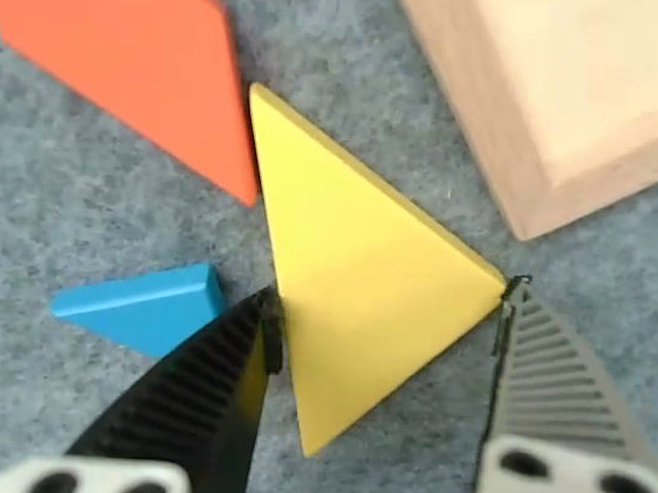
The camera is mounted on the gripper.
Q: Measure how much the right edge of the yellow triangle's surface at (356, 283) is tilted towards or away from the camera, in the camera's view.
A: away by 5°
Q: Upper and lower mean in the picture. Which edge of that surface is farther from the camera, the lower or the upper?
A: lower
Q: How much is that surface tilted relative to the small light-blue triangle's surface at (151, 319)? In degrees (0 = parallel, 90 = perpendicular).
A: 2°
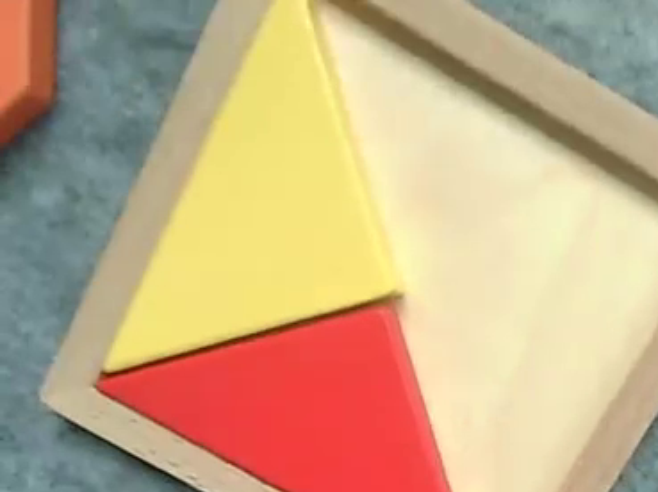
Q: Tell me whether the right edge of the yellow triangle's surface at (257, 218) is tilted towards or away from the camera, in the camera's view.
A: towards
